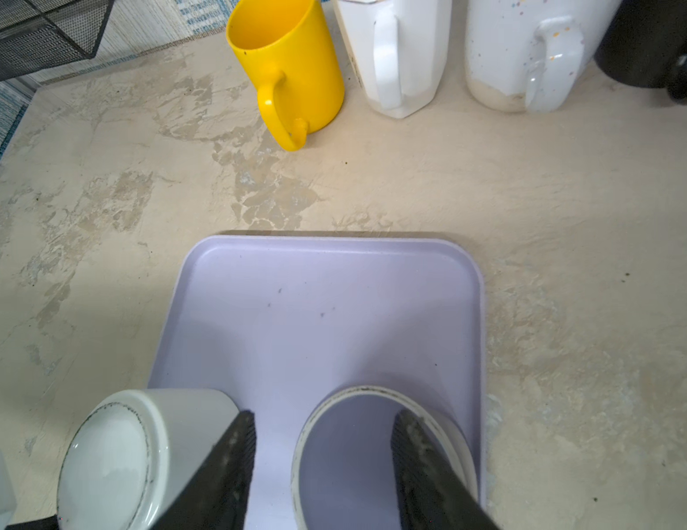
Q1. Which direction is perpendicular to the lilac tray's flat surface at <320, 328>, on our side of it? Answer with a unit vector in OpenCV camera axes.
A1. (-0.27, -0.32, -0.91)

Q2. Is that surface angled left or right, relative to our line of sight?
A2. Left

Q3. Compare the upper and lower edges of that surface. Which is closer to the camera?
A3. Lower

